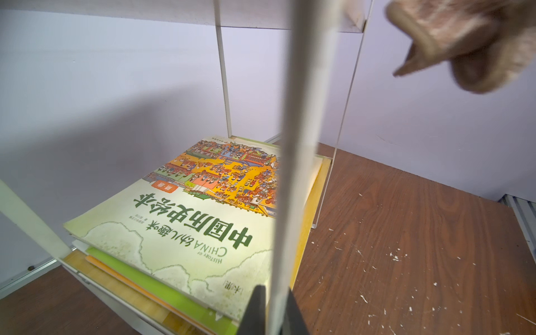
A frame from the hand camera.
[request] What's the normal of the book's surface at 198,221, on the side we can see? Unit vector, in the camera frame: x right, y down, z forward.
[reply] x=0.02, y=-0.81, z=-0.59
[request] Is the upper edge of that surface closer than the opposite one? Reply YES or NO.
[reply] NO
